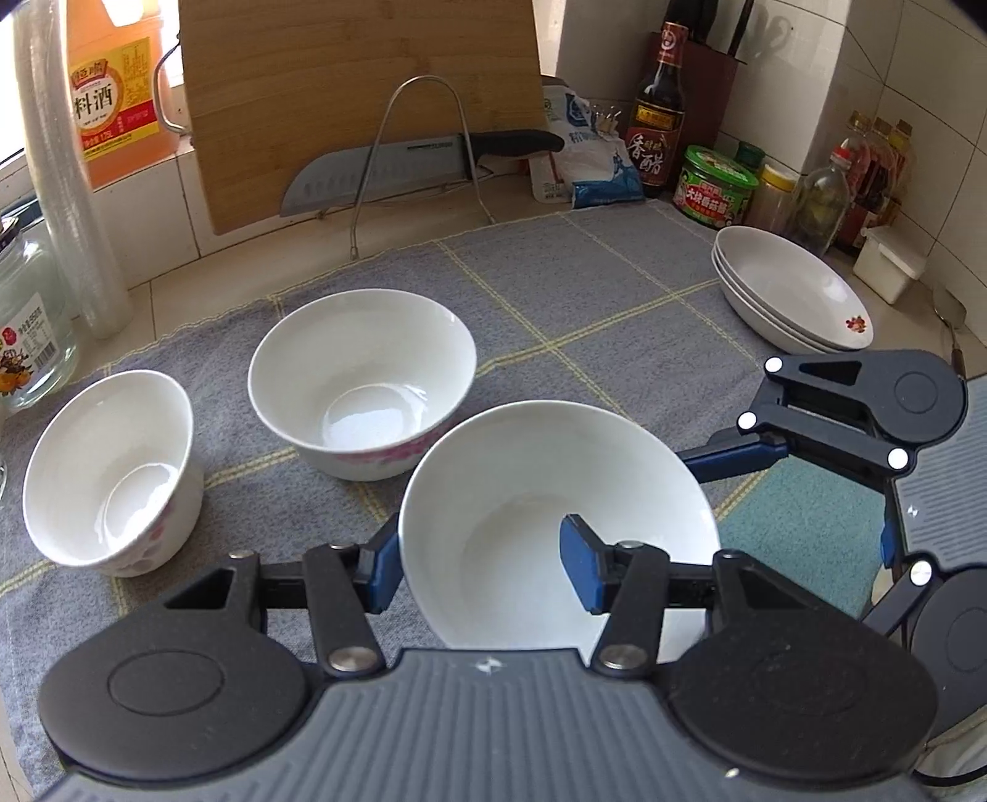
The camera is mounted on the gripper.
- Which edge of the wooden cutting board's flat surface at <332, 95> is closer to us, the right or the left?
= left
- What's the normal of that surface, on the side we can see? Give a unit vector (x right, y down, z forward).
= (0.64, 0.37, -0.67)
